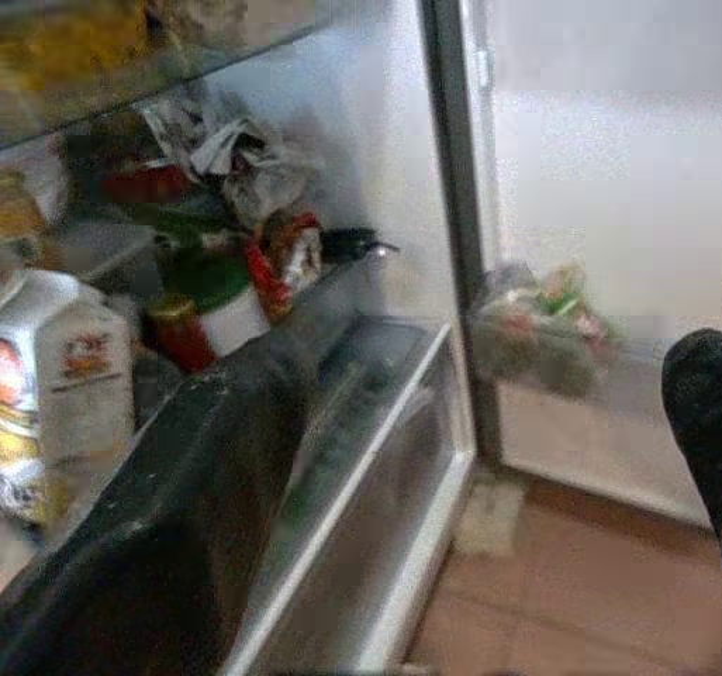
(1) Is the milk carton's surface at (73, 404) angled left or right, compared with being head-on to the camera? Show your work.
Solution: Normal (right, down, forward): (0.82, 0.17, -0.55)
Result: Right.
